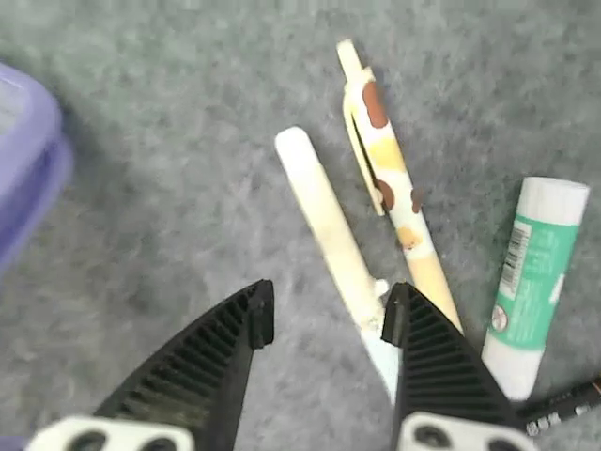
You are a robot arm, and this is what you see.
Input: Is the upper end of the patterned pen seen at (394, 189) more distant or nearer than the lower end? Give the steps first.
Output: Ends: upper (338, 43); lower (452, 334)
Axis, lower to upper (right, down, forward): (-0.40, -0.89, -0.20)
Result: nearer
